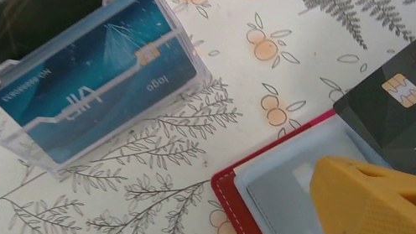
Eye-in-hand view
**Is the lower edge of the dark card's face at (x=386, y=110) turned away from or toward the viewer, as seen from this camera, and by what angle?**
23 degrees away from the viewer

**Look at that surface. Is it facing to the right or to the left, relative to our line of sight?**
To the left

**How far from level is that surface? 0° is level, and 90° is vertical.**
50 degrees

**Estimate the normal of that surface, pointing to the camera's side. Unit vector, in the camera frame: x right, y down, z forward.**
[-0.65, 0.37, -0.66]

